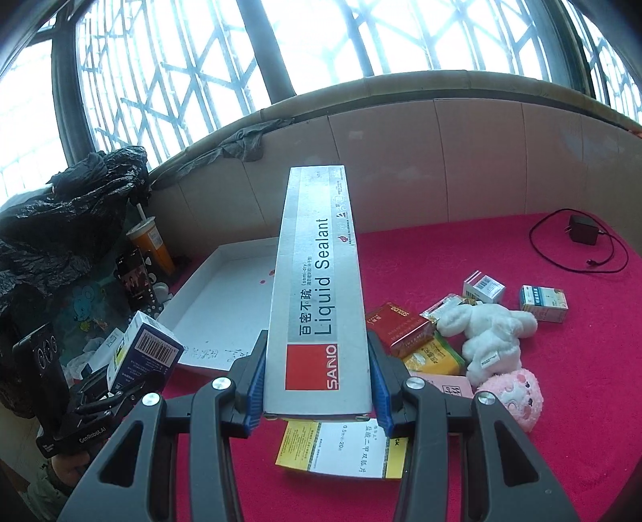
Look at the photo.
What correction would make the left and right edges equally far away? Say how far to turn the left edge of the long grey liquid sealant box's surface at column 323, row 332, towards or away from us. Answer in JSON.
{"turn": "towards", "degrees": 3}

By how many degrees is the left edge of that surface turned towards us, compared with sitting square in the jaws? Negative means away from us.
-4

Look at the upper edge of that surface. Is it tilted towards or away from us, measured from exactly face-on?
away

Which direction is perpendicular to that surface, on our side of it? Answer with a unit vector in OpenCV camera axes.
x=-0.05, y=-0.64, z=-0.77

